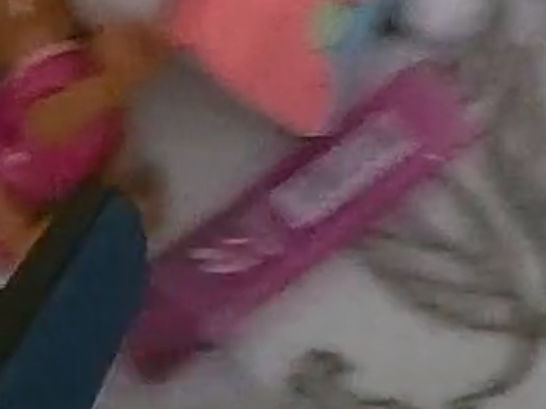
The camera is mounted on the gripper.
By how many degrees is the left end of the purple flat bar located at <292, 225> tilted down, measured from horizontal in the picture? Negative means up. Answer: 39
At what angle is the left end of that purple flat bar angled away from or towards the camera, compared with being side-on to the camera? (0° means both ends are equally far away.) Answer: away from the camera by 1 deg
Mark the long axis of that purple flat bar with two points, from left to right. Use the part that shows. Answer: <124, 357> and <460, 88>
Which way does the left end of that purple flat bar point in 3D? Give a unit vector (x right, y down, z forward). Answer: [-0.78, 0.63, 0.03]
